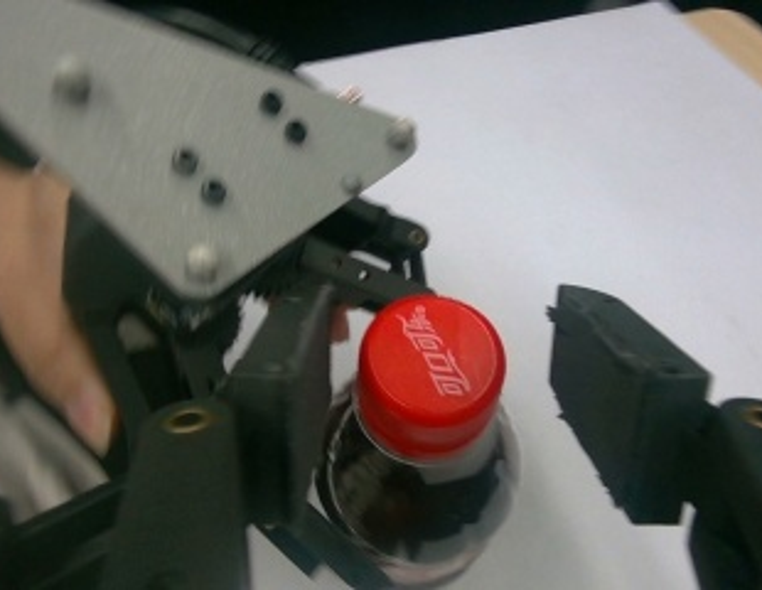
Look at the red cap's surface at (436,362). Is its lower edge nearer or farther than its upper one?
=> nearer
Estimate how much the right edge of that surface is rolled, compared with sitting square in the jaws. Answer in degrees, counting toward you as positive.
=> -2
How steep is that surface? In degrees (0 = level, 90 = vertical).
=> 4 degrees
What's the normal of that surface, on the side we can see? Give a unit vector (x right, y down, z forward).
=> [0.02, -0.52, -0.85]
